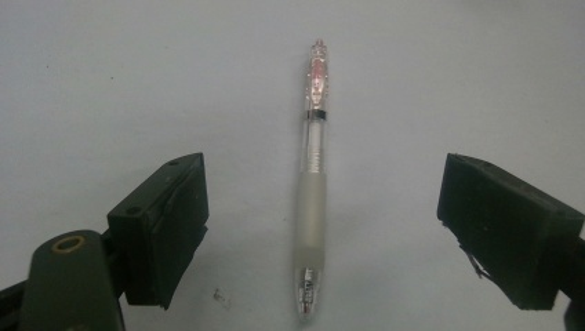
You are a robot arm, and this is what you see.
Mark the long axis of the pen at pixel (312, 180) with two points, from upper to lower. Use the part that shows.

(319, 40) and (304, 324)

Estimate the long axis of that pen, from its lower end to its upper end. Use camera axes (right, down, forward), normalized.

[0.08, -0.86, 0.51]

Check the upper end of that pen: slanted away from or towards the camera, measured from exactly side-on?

away

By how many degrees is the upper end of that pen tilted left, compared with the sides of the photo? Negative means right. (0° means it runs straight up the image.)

-3

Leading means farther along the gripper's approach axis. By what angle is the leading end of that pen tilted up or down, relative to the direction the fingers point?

42 degrees up

